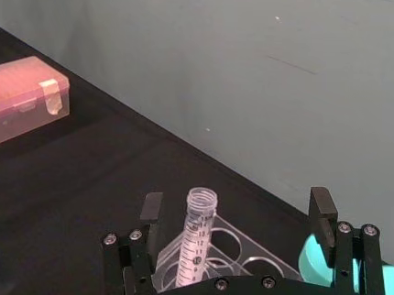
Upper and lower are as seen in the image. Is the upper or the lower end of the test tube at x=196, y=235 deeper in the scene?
The lower end.
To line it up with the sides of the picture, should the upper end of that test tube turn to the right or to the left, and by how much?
Turn it to the left by 10°.
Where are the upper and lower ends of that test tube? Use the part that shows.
x=204, y=188 and x=187, y=288
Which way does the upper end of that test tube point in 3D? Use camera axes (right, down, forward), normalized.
(0.15, -0.94, -0.29)
